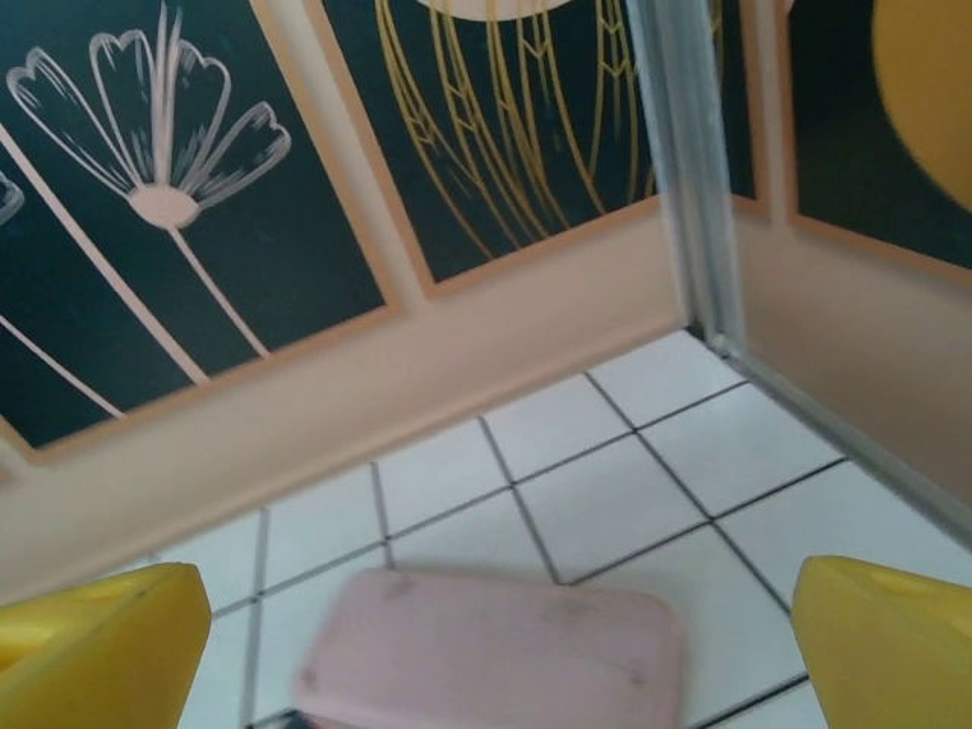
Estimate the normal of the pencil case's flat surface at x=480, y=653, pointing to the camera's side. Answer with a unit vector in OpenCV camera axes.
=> (-0.31, -0.80, -0.52)
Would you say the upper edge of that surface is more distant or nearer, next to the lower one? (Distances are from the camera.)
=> More distant
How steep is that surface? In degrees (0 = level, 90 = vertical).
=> 1°
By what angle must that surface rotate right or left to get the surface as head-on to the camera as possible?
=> Turn it 21° right
